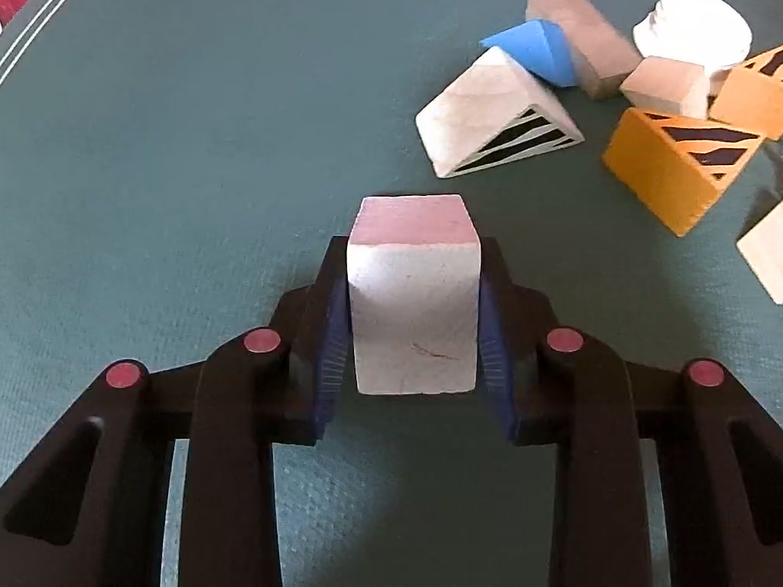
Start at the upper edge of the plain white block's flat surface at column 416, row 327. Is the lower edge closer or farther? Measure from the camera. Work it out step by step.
Normal (right, down, forward): (-0.02, 0.53, -0.85)
Result: farther
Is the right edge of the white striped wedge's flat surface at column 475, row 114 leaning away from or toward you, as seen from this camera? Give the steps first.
Normal (right, down, forward): (-0.66, -0.02, -0.75)
Result: toward me
